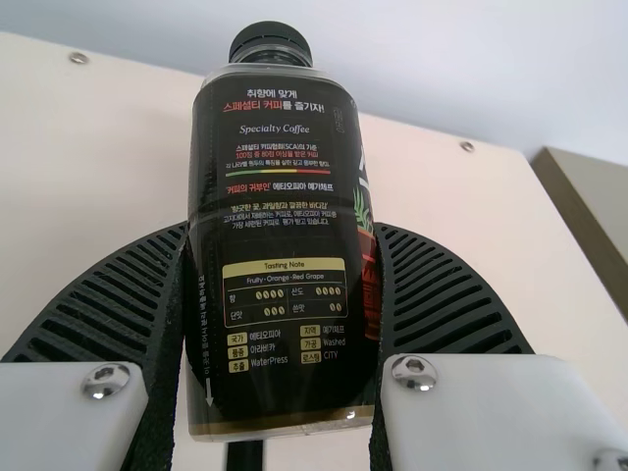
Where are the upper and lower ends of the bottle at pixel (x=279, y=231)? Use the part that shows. (x=279, y=22) and (x=279, y=438)
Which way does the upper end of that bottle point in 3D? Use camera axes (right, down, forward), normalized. (-0.03, -0.96, 0.29)
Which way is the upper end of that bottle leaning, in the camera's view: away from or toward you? Away from me
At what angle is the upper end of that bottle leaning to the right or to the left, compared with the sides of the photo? 0 degrees
